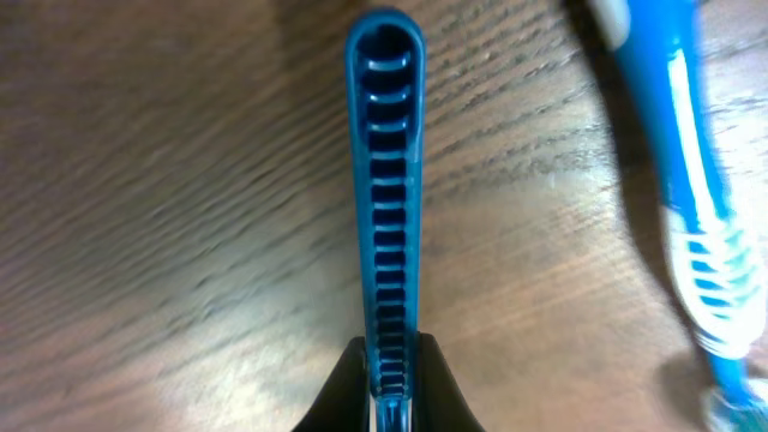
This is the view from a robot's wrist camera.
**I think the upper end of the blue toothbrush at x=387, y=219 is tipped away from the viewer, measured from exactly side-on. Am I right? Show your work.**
Ends: upper x=378, y=10; lower x=395, y=431
Axis, lower to upper (right, down, forward): [-0.04, -0.90, -0.43]
Result: Nope

